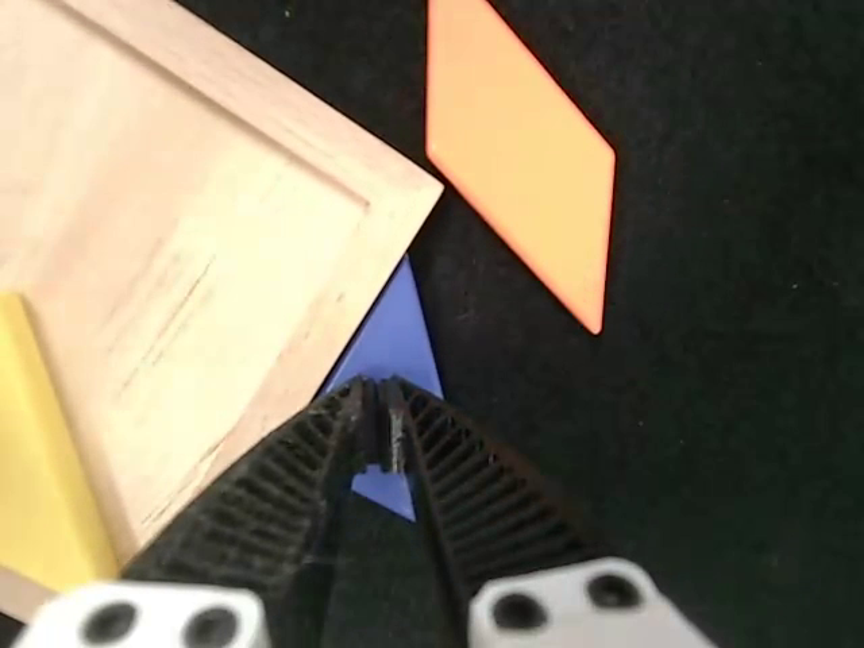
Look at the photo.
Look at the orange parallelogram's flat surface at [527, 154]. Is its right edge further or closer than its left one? further
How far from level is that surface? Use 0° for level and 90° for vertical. 1 deg
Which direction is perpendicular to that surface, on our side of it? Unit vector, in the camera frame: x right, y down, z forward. x=0.08, y=0.22, z=-0.97
